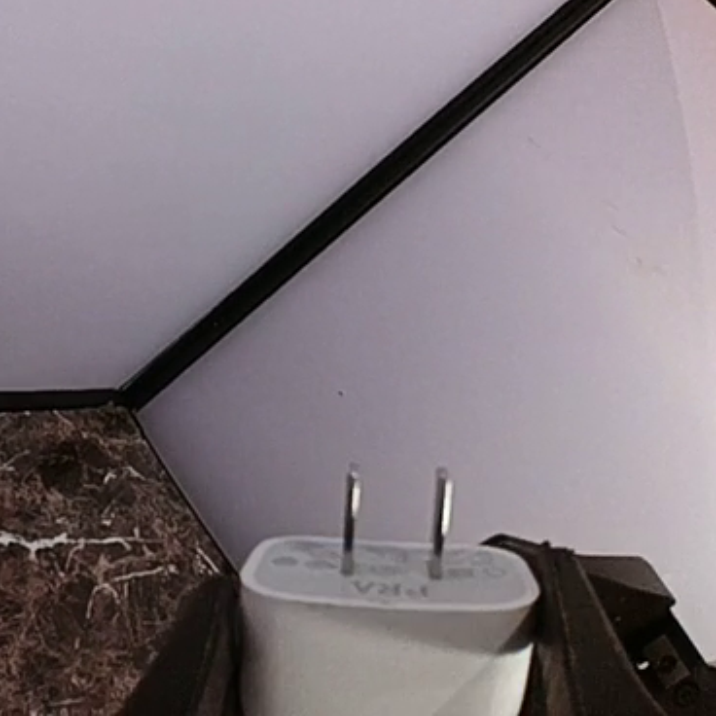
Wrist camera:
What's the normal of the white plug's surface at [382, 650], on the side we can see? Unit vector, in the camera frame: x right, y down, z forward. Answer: [0.01, 0.08, -1.00]
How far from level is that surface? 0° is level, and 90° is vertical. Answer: 81°
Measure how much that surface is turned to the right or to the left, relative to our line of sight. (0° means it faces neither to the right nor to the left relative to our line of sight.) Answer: 3° right
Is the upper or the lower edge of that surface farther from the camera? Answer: lower
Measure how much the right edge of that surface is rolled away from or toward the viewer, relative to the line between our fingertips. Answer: 1° toward
